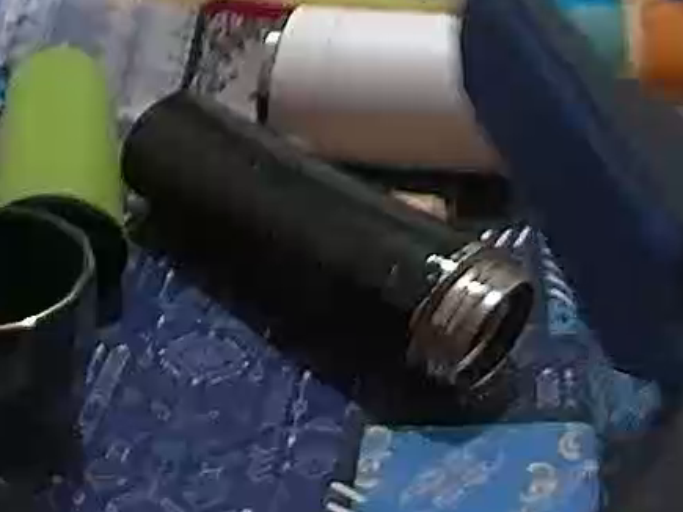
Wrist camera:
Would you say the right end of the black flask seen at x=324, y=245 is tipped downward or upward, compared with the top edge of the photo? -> down
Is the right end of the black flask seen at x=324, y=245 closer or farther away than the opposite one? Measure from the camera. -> closer
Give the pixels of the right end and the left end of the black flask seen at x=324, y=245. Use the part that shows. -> x=517, y=357 and x=136, y=121
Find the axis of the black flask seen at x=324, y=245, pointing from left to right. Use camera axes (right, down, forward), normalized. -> (0.71, 0.47, -0.52)
